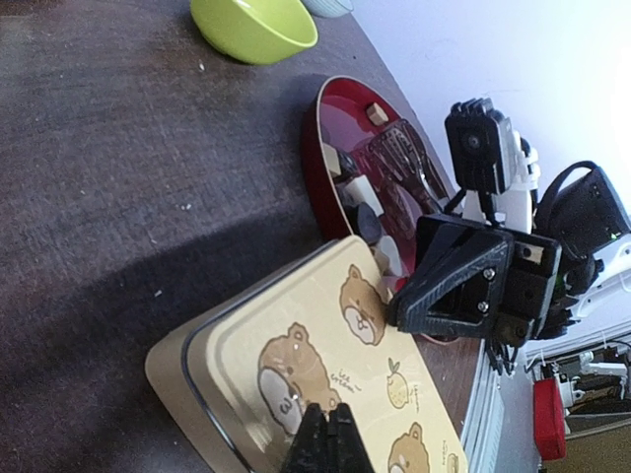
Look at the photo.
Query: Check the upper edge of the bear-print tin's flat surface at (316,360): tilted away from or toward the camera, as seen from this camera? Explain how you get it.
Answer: Normal (right, down, forward): x=0.74, y=-0.35, z=-0.58
Result: Away from the camera
